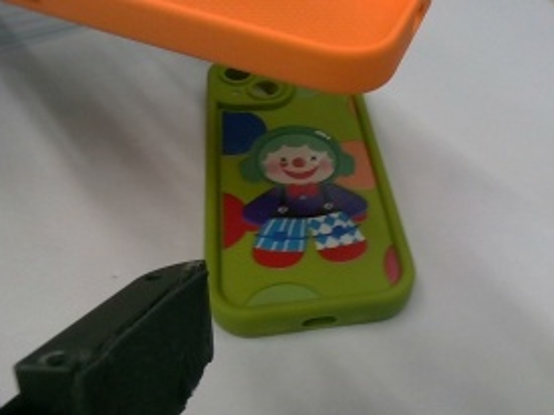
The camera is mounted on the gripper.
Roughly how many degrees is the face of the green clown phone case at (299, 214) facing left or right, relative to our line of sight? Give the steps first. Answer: Normal (right, down, forward): [-0.06, -0.64, -0.76]
Result: Left by 1°
